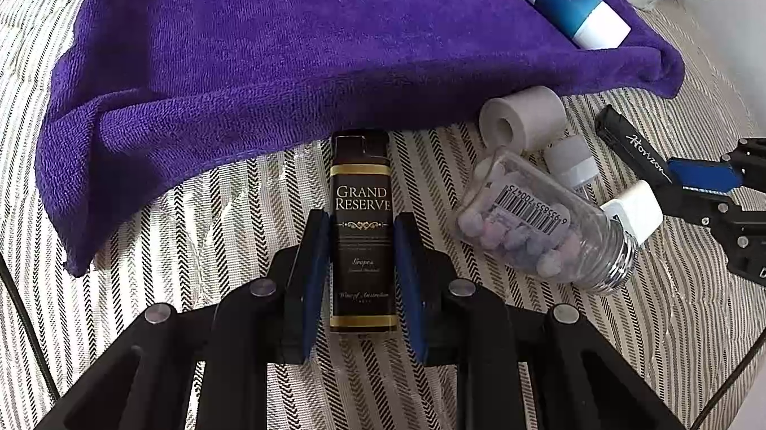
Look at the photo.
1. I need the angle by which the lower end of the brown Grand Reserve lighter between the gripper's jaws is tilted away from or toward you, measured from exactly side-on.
10 degrees toward
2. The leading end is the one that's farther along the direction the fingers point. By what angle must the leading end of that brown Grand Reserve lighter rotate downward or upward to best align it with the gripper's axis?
Turn it 49 degrees down
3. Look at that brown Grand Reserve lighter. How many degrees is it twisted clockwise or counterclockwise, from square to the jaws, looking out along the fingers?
0 degrees
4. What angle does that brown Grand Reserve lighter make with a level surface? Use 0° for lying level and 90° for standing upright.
1 degree
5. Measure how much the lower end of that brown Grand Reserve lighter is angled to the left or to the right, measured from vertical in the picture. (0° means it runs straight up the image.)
0 degrees
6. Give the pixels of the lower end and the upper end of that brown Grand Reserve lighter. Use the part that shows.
(x=362, y=332) and (x=362, y=130)
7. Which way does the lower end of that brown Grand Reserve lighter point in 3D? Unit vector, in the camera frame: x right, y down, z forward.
x=0.02, y=0.98, z=-0.21
